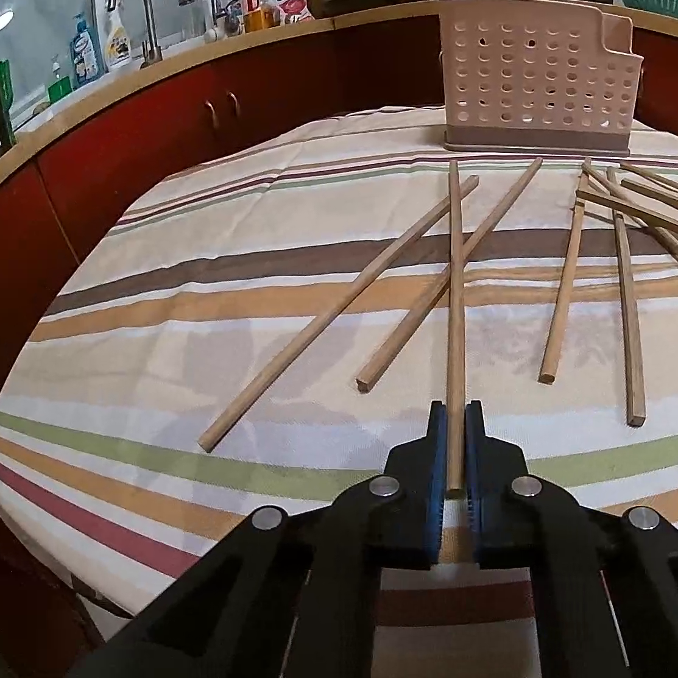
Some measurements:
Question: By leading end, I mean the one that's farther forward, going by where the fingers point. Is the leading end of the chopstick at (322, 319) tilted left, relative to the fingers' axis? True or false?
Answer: False

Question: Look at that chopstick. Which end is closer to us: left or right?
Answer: Left

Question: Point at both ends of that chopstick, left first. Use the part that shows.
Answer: (203, 449) and (454, 199)

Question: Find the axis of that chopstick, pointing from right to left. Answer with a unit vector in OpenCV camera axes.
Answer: (-0.64, 0.67, -0.37)

